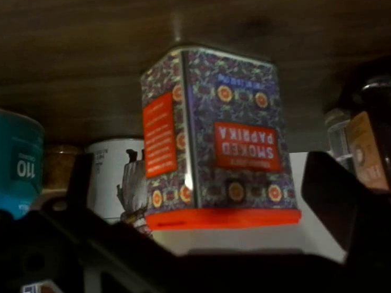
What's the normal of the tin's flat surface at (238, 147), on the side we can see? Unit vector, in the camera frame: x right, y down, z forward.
[0.55, -0.26, -0.79]

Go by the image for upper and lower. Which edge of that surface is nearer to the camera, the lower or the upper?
lower

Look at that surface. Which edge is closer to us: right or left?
left

